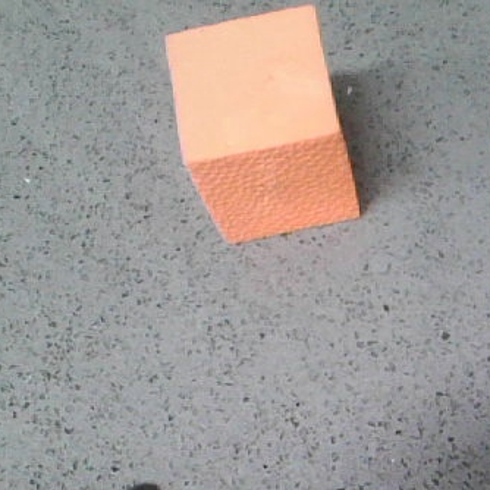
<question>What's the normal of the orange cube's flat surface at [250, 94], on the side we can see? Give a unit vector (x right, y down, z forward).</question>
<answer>(-0.23, -0.48, -0.84)</answer>
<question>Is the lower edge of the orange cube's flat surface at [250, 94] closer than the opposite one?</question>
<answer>Yes.</answer>
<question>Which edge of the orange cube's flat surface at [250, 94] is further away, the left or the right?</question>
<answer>Left.</answer>
